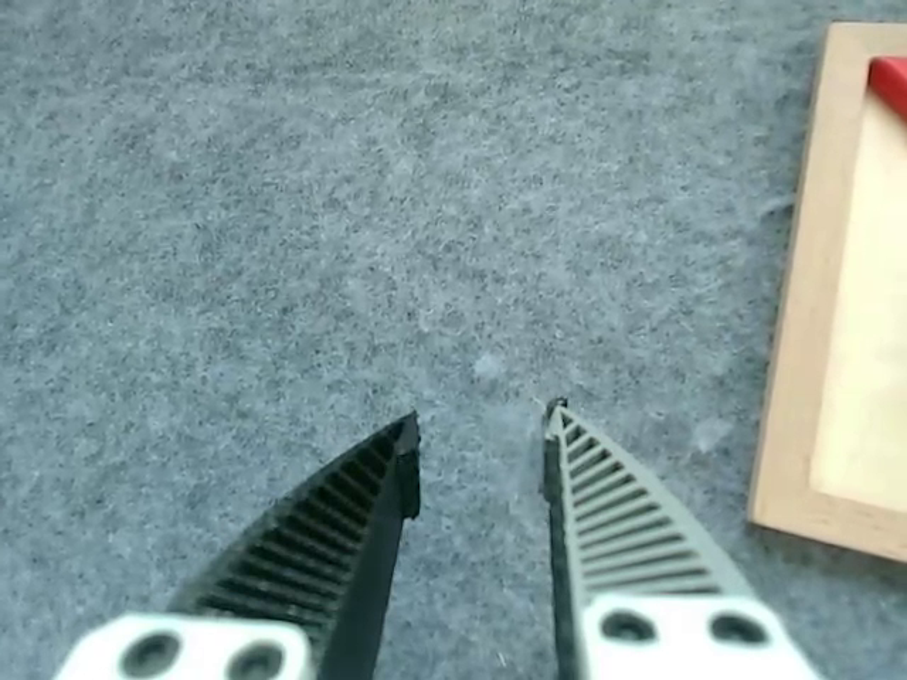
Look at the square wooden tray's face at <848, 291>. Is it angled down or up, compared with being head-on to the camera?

up

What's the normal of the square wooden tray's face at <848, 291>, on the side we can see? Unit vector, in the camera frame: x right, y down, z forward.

(-0.25, -0.24, -0.94)

